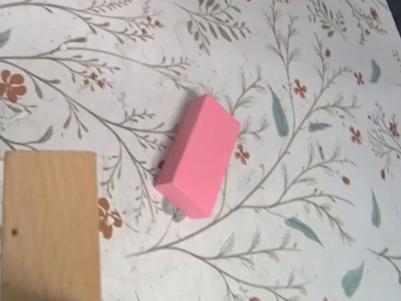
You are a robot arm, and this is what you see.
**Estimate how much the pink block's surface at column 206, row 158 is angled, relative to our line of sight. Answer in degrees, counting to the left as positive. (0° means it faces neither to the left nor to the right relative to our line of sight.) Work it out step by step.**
Normal (right, down, forward): (0.70, -0.21, -0.68)
Result: -47

